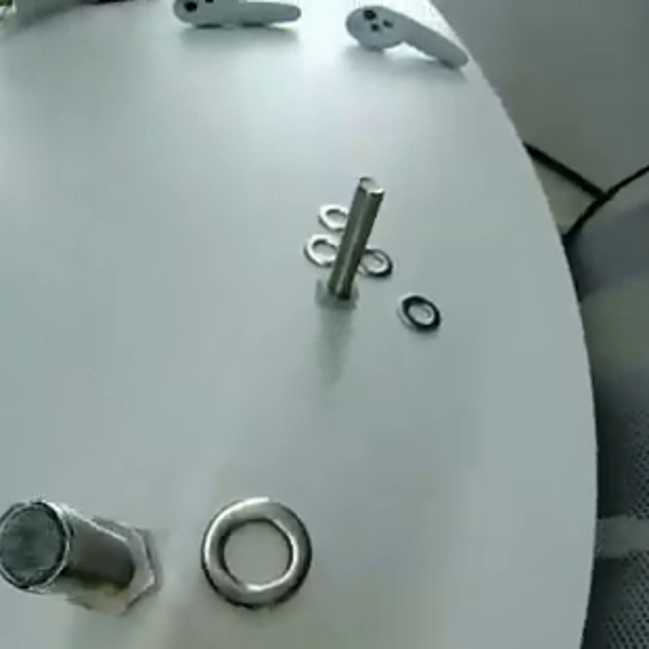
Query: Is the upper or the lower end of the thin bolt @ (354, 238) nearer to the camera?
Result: the upper end
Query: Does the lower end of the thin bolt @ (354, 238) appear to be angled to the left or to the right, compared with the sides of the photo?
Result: to the left
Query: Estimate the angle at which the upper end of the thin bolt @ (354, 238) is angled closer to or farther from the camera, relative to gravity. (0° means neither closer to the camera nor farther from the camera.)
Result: 0°
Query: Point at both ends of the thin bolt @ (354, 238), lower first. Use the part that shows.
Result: (335, 298) and (373, 179)
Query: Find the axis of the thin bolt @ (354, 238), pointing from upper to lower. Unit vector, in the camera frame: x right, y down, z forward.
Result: x=-0.19, y=0.56, z=0.81
